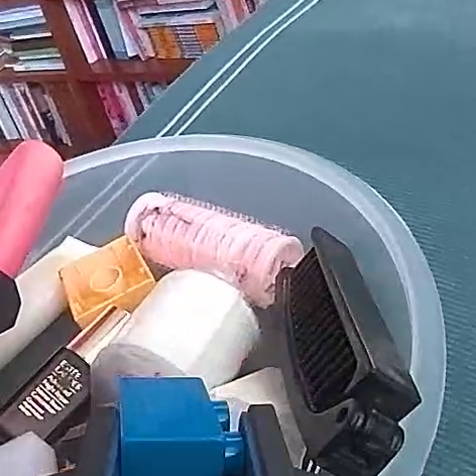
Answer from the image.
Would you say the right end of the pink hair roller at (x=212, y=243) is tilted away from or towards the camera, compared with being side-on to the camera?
Towards

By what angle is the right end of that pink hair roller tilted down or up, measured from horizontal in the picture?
Down by 19 degrees

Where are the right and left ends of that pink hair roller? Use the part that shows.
(x=298, y=273) and (x=126, y=214)

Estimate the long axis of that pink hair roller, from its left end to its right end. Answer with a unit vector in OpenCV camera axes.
[0.78, 0.25, -0.57]

